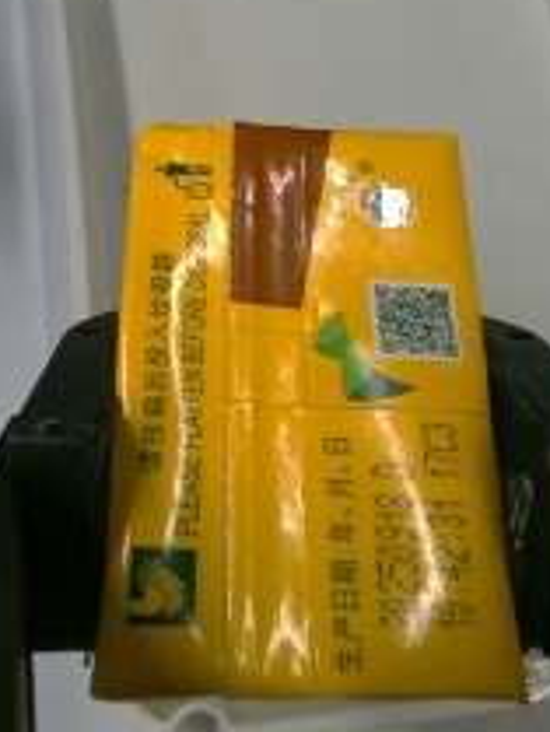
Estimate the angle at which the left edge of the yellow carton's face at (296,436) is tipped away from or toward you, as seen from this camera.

7° toward.

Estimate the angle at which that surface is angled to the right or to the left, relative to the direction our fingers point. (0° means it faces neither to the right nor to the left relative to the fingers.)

2° right.

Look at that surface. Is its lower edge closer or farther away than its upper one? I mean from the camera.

Closer.

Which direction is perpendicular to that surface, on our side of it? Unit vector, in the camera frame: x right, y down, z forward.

x=0.10, y=-0.28, z=-0.95

